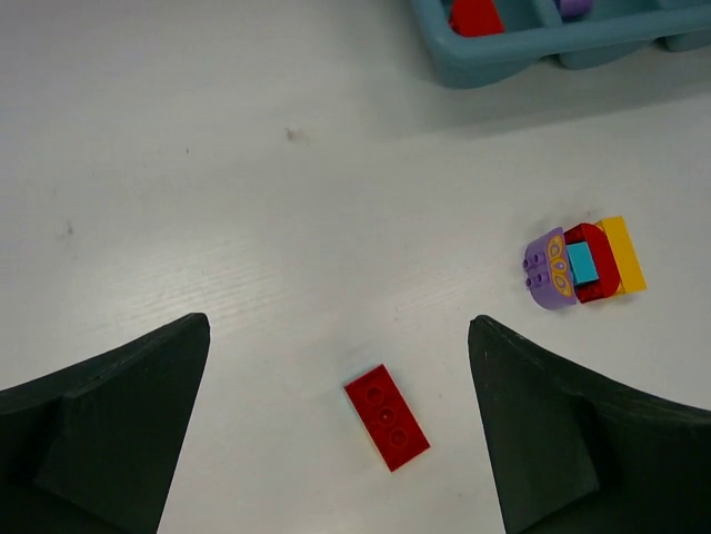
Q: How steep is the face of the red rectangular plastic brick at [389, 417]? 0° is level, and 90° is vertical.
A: 2°
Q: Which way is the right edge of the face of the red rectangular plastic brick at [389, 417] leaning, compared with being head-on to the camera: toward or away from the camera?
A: away
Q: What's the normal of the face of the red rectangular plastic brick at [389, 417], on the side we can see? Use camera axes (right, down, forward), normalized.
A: [0.09, -0.25, -0.97]
